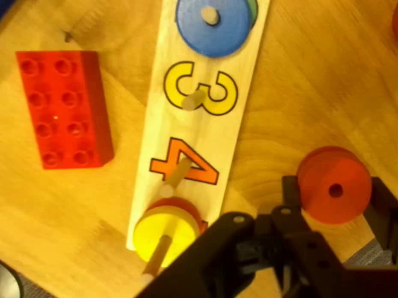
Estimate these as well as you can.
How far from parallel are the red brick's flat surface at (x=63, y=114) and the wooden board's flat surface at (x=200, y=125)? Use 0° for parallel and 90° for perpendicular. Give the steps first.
Normal (right, down, forward): x=-0.09, y=0.27, z=-0.96
Other normal: x=-0.15, y=0.29, z=-0.94
Result: 3 degrees.
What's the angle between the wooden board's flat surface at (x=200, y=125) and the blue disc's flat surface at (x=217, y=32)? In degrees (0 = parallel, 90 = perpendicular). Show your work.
Normal (right, down, forward): x=-0.15, y=0.29, z=-0.94
Other normal: x=-0.13, y=0.43, z=-0.90
Result: 8 degrees.
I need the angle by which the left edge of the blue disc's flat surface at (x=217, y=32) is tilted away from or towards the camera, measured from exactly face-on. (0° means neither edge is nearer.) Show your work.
Normal (right, down, forward): x=-0.13, y=0.43, z=-0.90
Result: 5 degrees away from the camera.
